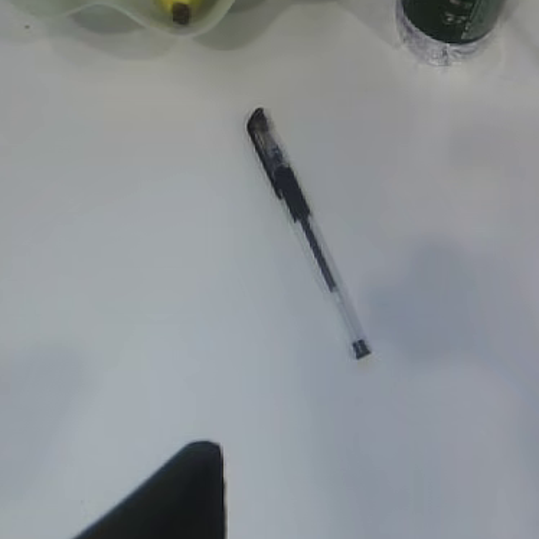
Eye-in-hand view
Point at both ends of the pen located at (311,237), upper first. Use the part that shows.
(251,111) and (367,356)
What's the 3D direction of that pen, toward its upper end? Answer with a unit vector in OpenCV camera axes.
x=-0.40, y=-0.89, z=0.22
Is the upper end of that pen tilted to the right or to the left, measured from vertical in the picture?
to the left
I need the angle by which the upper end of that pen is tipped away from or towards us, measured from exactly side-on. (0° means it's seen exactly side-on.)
14° away from us
